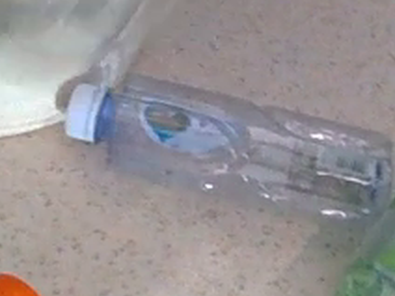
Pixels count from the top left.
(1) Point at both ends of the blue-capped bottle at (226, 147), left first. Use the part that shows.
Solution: (68, 107) and (389, 188)
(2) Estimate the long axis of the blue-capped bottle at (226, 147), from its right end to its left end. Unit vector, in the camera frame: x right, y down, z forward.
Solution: [-0.96, -0.24, 0.13]
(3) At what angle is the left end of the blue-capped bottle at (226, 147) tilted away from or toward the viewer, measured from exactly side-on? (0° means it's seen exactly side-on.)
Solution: away by 6 degrees
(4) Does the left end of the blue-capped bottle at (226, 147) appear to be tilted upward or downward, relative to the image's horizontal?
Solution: up
